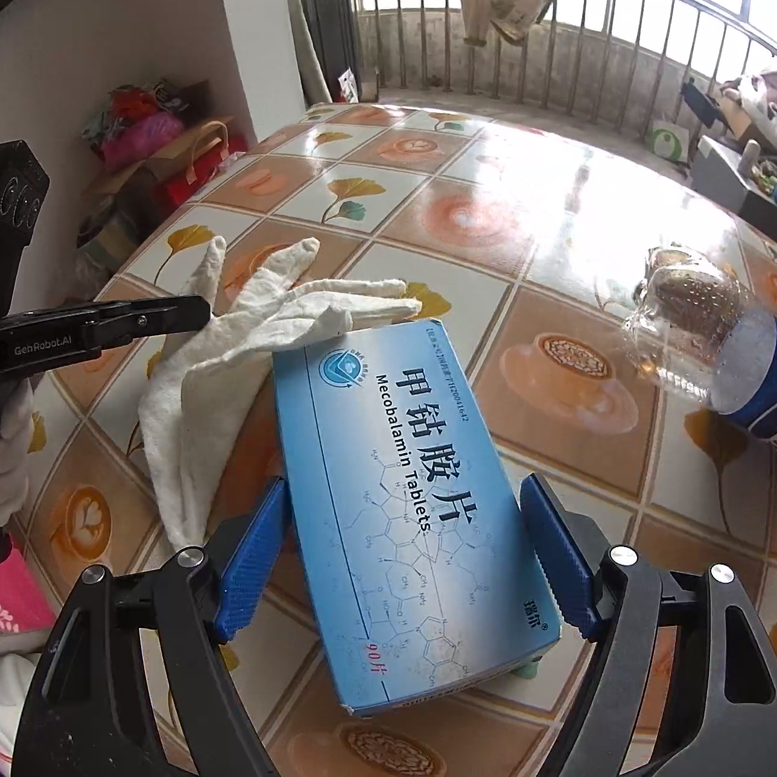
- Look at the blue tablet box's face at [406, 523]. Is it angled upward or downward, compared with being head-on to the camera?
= Upward.
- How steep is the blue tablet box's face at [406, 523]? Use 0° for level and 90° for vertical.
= 7°.
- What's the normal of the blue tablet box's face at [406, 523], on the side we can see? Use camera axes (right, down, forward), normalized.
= [-0.02, -0.60, -0.80]
